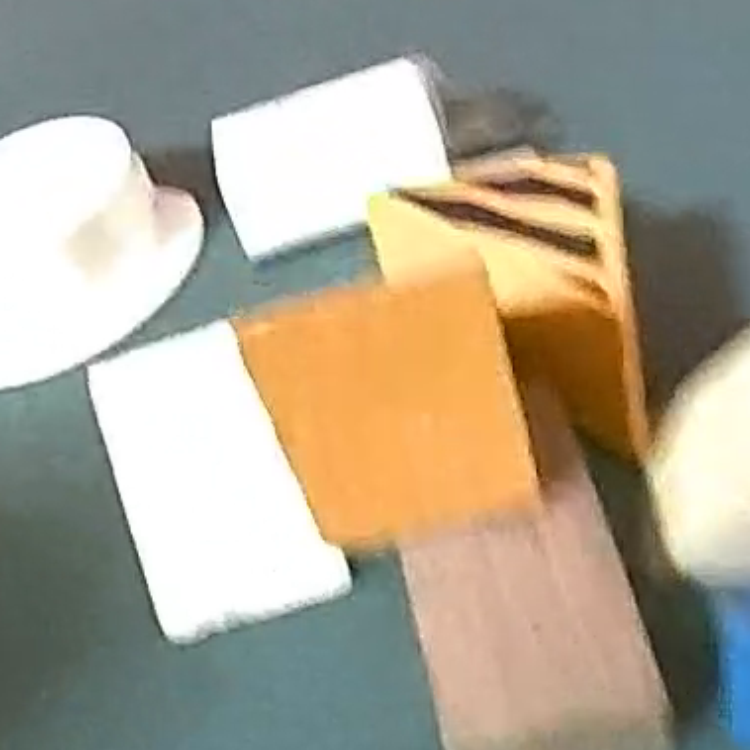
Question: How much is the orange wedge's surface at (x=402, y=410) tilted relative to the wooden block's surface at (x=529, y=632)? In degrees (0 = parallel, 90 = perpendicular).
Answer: 84 deg

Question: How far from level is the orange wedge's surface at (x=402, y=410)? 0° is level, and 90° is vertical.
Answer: 87 deg

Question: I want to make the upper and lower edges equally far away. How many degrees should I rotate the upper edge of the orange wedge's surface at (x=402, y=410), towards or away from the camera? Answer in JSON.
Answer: {"turn": "away", "degrees": 40}

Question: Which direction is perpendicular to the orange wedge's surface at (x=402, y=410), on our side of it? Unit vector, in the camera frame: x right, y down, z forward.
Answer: x=0.06, y=0.61, z=-0.79

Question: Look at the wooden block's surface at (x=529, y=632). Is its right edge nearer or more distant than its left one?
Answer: nearer

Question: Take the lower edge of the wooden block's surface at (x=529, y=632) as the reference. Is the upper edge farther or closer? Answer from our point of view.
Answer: farther

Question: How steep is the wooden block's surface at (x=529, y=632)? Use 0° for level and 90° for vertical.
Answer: 3 deg

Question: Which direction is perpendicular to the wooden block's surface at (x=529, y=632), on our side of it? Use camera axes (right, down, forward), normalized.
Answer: x=-0.25, y=-0.68, z=-0.69

